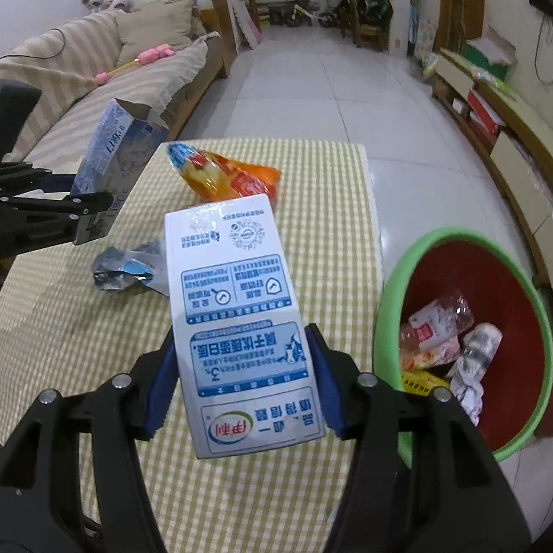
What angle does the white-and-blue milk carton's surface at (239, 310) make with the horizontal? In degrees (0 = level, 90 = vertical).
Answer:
10 degrees
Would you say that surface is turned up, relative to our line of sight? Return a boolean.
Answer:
true
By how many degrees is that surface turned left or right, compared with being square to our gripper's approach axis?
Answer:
2 degrees left
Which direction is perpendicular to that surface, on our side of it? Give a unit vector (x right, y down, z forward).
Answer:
(0.08, -0.35, -0.93)
